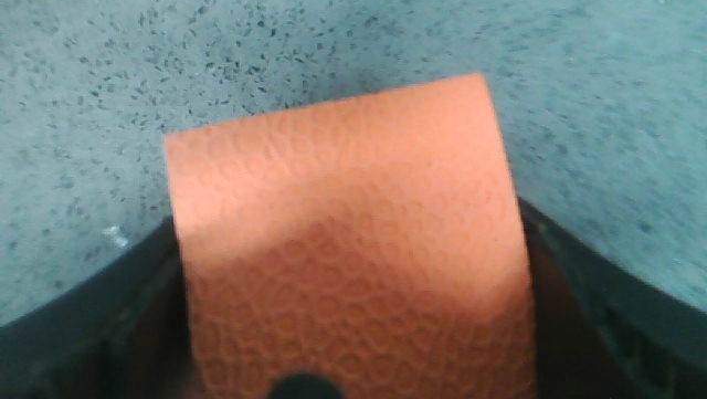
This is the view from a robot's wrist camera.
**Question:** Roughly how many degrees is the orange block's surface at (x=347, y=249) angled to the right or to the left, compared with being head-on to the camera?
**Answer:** 4° right.

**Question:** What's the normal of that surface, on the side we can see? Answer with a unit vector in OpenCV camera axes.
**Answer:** (0.08, -0.09, -0.99)

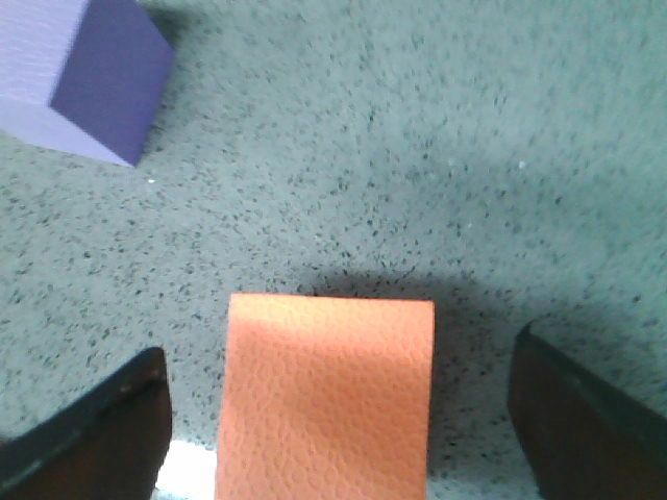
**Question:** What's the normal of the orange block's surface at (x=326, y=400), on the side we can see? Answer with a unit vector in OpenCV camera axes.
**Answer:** (-0.13, -0.17, -0.98)

